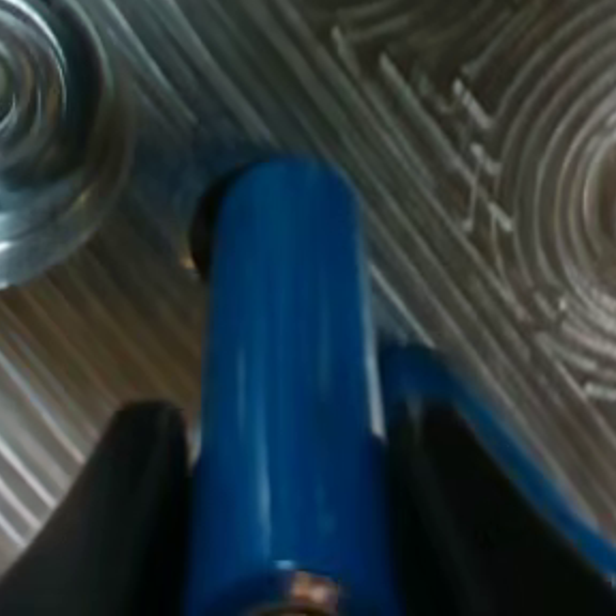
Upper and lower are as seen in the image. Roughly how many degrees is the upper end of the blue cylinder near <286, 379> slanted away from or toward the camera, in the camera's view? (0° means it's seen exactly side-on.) 60° away
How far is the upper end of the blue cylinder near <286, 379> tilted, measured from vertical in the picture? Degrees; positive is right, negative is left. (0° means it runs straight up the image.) -3
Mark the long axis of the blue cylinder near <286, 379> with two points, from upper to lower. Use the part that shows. <273, 160> and <301, 615>
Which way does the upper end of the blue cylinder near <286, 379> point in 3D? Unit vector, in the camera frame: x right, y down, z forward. (-0.05, -0.49, 0.87)
